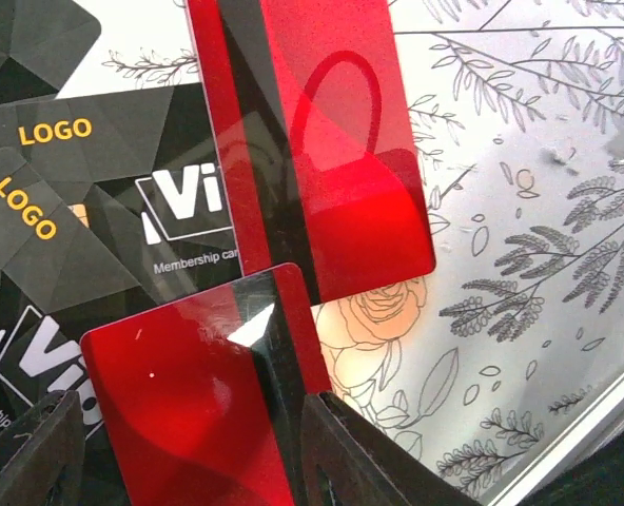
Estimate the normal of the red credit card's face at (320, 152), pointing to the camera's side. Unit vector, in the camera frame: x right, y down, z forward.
(0.48, 0.00, -0.88)

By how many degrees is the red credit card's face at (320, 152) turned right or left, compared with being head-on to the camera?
30° right

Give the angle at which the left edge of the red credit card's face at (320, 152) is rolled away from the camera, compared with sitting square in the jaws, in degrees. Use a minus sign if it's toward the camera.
-15

